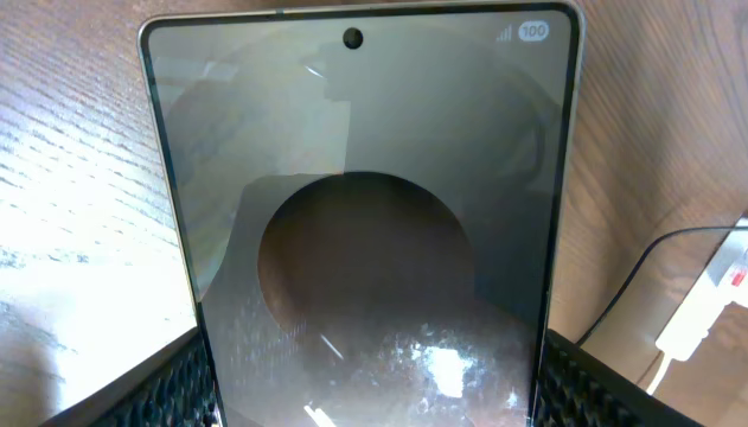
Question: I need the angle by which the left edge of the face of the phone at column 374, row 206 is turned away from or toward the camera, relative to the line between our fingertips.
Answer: 2 degrees away

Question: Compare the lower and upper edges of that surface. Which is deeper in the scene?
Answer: Lower

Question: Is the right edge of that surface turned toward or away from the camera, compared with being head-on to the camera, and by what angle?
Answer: 3 degrees toward

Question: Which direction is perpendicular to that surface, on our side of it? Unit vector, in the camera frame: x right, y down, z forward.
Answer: x=-0.05, y=0.34, z=-0.94

